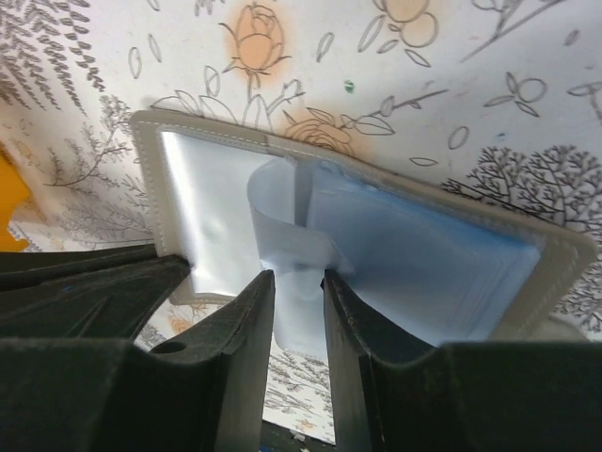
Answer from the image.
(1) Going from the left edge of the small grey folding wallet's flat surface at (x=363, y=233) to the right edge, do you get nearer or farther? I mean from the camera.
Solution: nearer
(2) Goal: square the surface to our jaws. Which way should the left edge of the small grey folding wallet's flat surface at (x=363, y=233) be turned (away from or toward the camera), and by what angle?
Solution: turn it 23 degrees toward the camera
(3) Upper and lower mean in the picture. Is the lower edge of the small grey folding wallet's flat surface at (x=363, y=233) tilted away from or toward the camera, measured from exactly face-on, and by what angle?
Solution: 33 degrees away
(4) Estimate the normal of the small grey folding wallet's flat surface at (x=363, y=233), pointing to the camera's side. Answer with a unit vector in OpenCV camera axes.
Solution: (-0.40, 0.51, -0.76)
